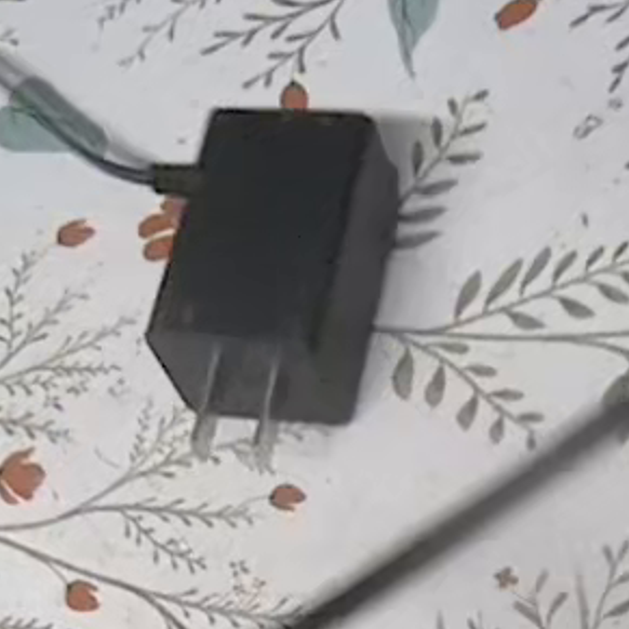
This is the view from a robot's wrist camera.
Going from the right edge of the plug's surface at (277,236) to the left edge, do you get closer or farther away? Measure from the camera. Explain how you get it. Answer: Normal (right, down, forward): [-0.28, -0.58, -0.76]
Result: farther away
